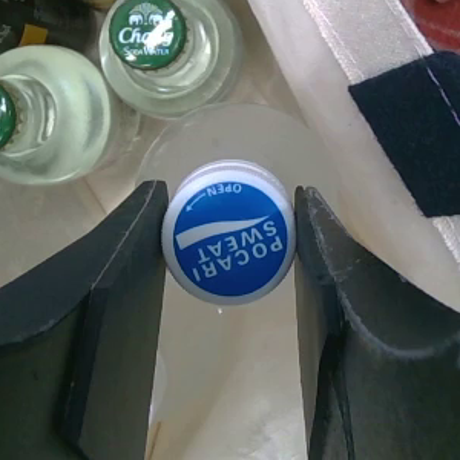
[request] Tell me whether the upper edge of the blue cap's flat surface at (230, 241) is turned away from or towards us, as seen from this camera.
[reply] Towards.
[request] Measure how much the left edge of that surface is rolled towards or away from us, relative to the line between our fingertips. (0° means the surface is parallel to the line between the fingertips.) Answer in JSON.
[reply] {"direction": "none", "degrees": 0}
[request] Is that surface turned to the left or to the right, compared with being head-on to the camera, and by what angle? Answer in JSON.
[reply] {"direction": "left", "degrees": 2}
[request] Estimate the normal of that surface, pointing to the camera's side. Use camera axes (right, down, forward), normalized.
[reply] [-0.03, 0.15, -0.99]
